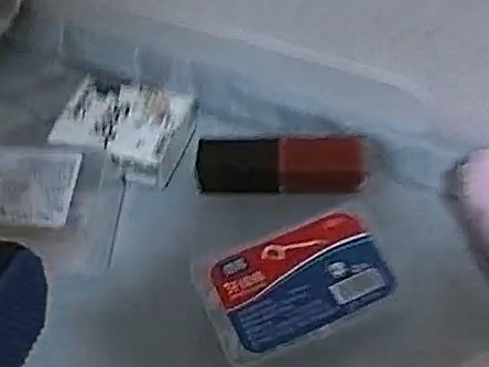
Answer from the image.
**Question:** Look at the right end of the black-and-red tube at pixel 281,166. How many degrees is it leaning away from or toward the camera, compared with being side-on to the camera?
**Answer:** 3° toward the camera

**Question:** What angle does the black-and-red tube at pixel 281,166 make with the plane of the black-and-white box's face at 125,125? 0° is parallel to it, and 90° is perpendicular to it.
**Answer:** 4°

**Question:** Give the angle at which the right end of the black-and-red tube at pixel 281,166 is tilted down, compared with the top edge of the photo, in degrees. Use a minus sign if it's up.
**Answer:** 1

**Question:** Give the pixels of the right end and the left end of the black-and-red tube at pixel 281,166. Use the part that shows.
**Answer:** 367,166 and 195,164

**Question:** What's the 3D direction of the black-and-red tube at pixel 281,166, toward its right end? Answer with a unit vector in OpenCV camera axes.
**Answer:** x=0.99, y=0.02, z=-0.11

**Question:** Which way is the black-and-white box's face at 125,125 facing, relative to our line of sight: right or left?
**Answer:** Left

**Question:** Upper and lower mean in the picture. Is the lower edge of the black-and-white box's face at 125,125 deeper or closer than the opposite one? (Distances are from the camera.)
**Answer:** Closer

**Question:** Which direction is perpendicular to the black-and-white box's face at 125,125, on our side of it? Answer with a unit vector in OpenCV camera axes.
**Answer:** x=-0.15, y=-0.53, z=-0.83

